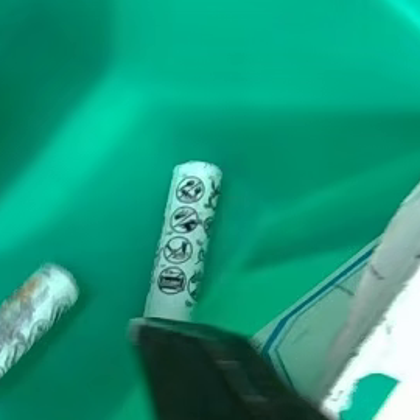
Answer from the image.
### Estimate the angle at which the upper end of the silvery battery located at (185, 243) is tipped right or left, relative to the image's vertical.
Right by 12 degrees

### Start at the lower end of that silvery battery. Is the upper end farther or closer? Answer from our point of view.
Farther

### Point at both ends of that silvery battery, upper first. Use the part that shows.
(201, 162) and (169, 320)

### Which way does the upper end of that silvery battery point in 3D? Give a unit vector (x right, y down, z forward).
(0.15, -0.94, 0.30)

